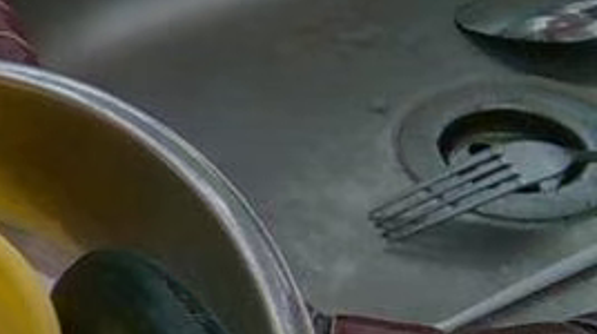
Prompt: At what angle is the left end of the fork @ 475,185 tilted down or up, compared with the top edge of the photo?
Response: 23 degrees down

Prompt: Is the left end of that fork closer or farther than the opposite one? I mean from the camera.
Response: closer

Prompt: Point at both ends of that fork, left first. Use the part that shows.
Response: 375,228 and 586,137

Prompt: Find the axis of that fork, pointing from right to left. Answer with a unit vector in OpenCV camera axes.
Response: (-0.82, 0.37, -0.43)

